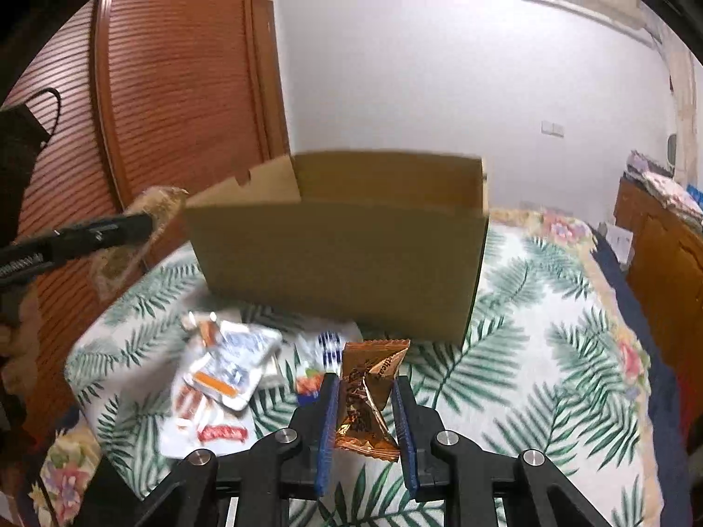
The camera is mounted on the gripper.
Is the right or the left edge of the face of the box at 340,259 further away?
The left edge.
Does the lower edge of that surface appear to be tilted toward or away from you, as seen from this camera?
Away from me.
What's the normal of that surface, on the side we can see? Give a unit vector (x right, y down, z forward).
(-0.37, 0.54, -0.75)
